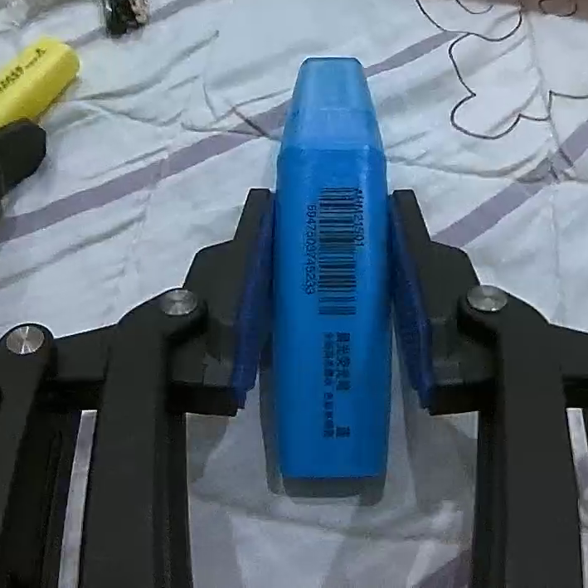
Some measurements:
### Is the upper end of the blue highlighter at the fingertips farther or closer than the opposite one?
farther

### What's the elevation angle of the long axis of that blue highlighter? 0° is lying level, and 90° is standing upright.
8°

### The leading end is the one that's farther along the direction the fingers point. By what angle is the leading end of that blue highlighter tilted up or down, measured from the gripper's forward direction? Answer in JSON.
{"direction": "up", "degrees": 42}

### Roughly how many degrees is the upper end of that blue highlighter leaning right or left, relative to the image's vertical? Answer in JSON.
{"direction": "right", "degrees": 1}

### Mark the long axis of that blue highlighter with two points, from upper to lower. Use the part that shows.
(335, 58) and (327, 479)

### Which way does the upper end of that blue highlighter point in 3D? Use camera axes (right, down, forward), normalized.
x=0.04, y=-0.99, z=0.16

